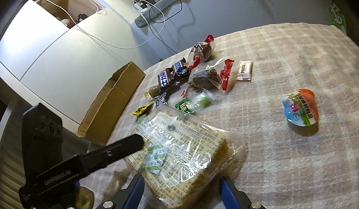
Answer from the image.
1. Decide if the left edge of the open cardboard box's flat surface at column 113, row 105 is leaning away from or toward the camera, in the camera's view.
Toward the camera
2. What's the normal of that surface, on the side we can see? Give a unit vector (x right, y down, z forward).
[0.81, -0.03, -0.59]
